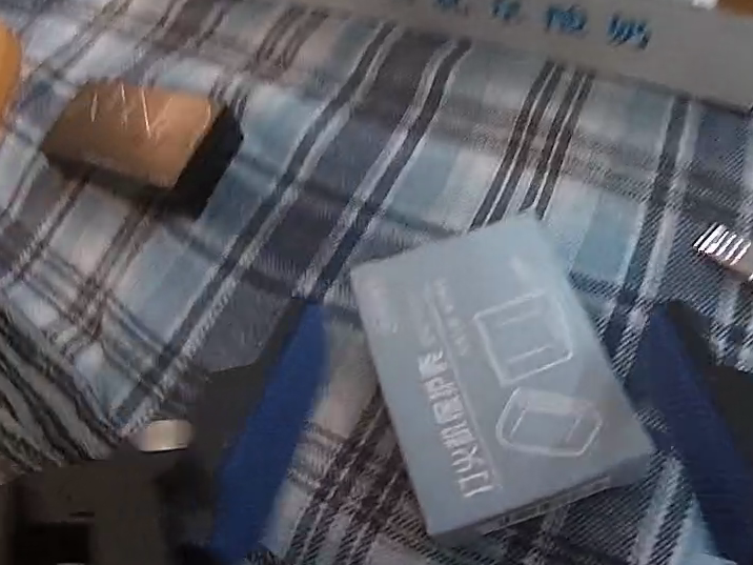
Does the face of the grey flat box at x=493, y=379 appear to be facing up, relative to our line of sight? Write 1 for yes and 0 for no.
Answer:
1
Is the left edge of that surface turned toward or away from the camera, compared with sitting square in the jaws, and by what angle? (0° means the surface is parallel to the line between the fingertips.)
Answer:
5° away.
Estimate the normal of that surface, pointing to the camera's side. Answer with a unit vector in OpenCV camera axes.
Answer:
[-0.21, -0.46, -0.86]
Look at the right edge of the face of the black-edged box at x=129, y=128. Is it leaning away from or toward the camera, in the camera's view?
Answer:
Toward.
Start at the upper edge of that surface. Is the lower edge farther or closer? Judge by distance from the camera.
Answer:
Closer.
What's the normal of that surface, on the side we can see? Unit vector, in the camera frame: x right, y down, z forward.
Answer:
[-0.22, -0.42, -0.88]
